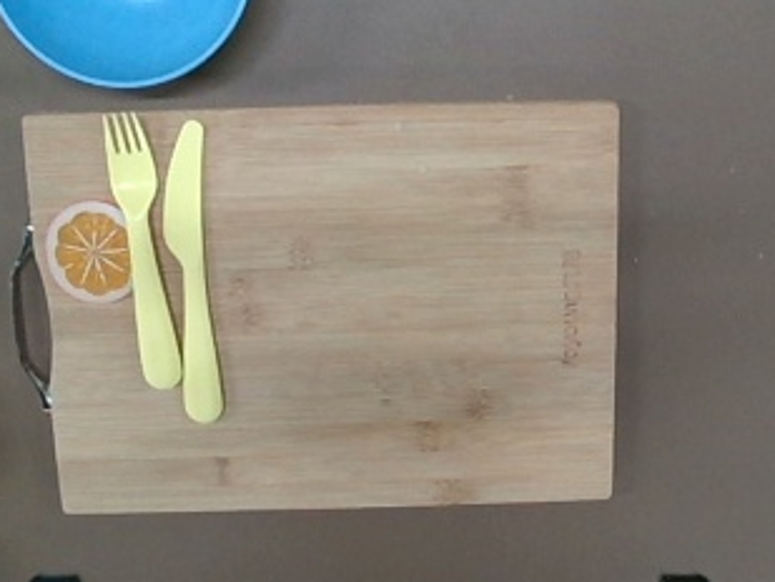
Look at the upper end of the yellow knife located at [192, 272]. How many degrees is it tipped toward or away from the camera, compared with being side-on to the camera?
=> 11° toward.
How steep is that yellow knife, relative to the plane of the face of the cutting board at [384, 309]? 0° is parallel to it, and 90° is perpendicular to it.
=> 1°.
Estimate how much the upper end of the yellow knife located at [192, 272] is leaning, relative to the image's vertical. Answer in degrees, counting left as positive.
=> 5
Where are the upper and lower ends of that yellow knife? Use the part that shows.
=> [178, 122] and [206, 423]
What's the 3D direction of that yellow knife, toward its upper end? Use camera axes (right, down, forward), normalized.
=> (-0.06, -0.97, -0.22)
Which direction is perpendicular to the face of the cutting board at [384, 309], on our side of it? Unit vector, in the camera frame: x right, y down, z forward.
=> (-0.01, 0.24, -0.97)
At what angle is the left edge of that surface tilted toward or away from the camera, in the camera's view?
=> 1° away.
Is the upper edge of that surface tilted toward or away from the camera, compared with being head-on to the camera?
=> Toward.
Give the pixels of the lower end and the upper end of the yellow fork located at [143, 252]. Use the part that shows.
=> [163, 389] and [123, 114]
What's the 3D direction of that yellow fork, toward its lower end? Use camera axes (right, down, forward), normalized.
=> (0.10, 0.97, 0.24)
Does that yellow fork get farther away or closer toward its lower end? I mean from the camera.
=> Farther away.
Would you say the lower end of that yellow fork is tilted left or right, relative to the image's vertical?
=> Right.
